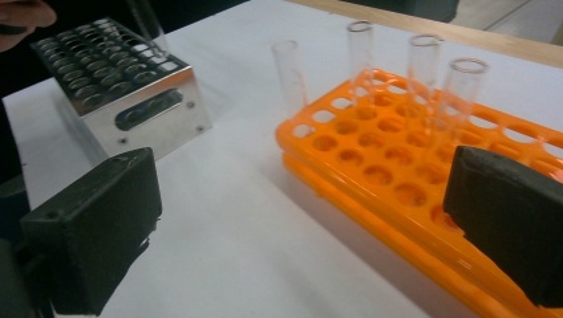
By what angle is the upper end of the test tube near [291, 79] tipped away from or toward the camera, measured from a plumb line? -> 2 degrees toward
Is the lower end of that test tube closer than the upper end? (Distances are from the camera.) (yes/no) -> no
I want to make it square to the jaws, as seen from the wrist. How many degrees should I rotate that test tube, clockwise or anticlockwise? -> turn it 15 degrees clockwise
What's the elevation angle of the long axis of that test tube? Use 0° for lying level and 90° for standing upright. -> 84 degrees
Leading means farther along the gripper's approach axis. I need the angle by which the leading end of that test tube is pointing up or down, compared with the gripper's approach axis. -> 60 degrees down
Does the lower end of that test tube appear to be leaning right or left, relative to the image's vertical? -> right
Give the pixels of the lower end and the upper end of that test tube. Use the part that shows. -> [300, 115] and [282, 41]
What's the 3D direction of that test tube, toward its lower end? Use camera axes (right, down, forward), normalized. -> [0.22, 0.66, 0.72]
